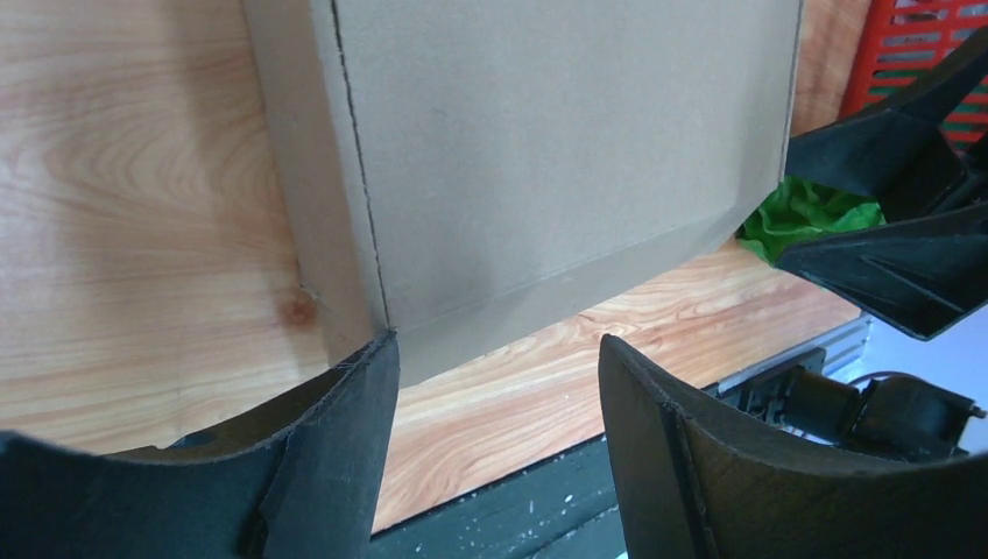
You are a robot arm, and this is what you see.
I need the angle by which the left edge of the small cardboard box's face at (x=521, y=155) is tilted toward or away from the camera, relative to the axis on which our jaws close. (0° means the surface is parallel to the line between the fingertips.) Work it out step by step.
Normal (right, down, forward): (0.61, 0.23, -0.76)
Line between the fingertips: (1.00, 0.01, -0.01)
Result: 38° toward the camera

